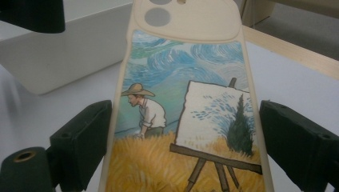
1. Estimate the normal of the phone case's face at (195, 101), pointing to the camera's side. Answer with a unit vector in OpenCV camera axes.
x=0.02, y=-0.44, z=-0.90
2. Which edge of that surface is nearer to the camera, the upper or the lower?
The lower edge.
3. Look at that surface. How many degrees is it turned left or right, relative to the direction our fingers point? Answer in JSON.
{"direction": "right", "degrees": 1}
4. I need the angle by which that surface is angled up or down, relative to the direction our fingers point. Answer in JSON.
{"direction": "up", "degrees": 44}
